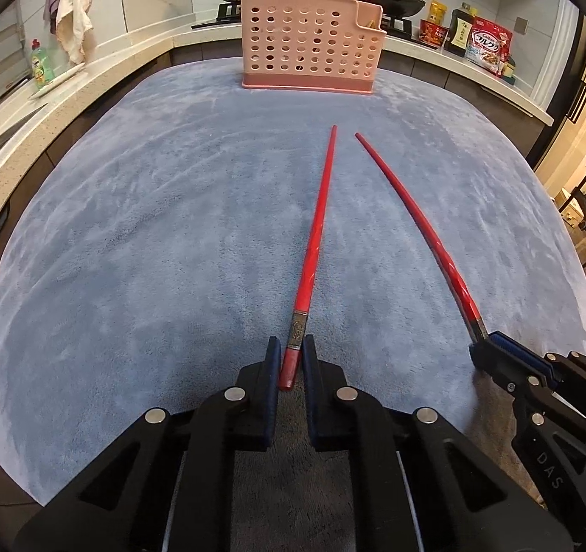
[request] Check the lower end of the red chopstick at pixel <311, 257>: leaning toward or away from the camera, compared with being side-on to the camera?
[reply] toward the camera
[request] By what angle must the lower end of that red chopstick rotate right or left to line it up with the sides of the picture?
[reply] turn it 11° right
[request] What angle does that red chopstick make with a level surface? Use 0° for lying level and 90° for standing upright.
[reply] 1°
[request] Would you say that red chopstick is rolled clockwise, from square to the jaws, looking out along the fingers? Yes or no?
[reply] yes
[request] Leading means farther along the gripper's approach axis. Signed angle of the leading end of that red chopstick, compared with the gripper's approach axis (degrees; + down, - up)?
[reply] -45
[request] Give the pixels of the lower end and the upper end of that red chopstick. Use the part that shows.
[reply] <284, 390> and <335, 125>
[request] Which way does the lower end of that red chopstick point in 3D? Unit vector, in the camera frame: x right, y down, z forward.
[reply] (-0.19, 0.85, -0.48)
